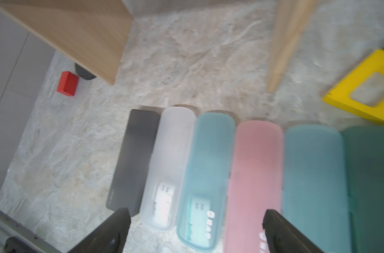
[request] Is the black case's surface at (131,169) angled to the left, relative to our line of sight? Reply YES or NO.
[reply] YES
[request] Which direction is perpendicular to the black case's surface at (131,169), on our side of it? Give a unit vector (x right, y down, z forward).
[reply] [-0.28, -0.25, -0.93]
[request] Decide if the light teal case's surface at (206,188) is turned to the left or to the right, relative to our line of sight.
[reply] Left
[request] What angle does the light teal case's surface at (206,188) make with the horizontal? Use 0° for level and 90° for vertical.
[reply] 4°
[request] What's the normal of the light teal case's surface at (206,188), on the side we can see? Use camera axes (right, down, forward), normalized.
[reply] [-0.26, -0.29, -0.92]
